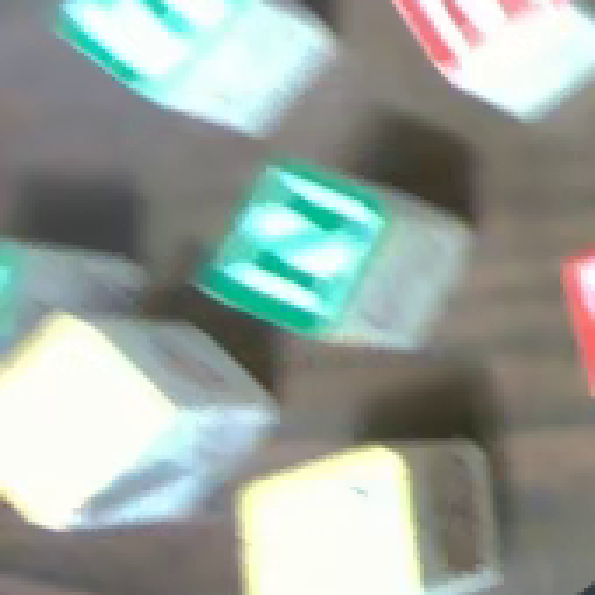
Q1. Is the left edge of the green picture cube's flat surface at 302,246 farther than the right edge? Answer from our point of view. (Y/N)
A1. Y

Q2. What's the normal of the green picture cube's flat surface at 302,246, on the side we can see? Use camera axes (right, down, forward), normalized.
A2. (-0.60, -0.15, -0.78)

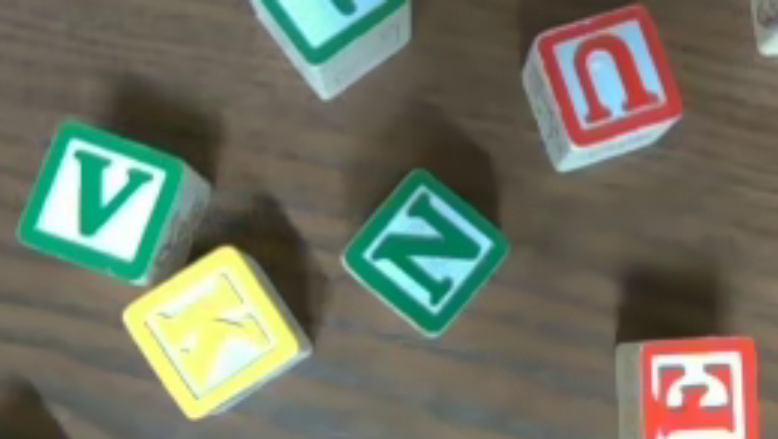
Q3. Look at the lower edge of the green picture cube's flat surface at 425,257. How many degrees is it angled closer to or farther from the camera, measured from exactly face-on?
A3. closer by 7°

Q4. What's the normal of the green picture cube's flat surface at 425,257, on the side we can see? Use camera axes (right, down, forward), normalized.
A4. (-0.03, -0.15, -0.99)

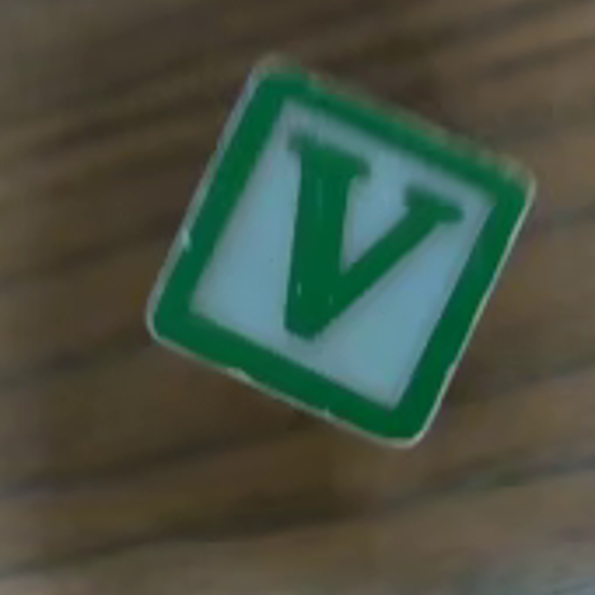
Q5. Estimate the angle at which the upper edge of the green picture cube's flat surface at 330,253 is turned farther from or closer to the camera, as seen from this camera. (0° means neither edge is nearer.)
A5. farther by 6°

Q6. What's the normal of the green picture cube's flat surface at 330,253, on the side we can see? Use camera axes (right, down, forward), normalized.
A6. (-0.08, -0.07, -0.99)

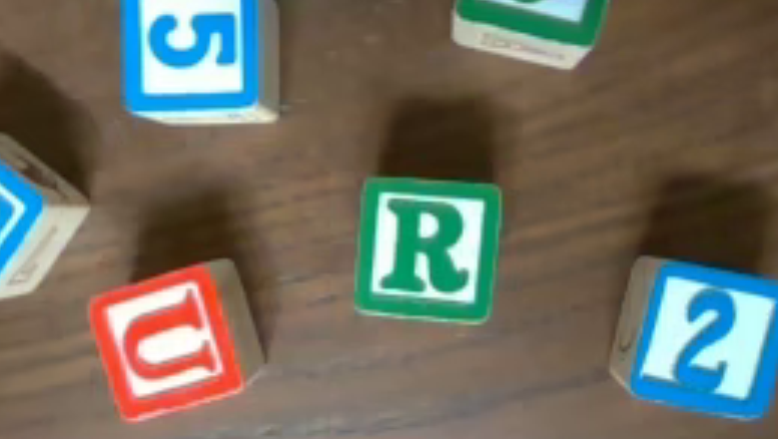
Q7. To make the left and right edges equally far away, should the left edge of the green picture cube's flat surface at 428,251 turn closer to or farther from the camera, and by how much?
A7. turn it closer to the camera by 1°

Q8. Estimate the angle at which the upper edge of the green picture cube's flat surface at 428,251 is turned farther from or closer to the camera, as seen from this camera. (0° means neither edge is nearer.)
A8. closer by 2°

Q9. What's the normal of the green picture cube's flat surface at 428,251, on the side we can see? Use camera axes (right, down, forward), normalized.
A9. (-0.05, 0.01, -1.00)

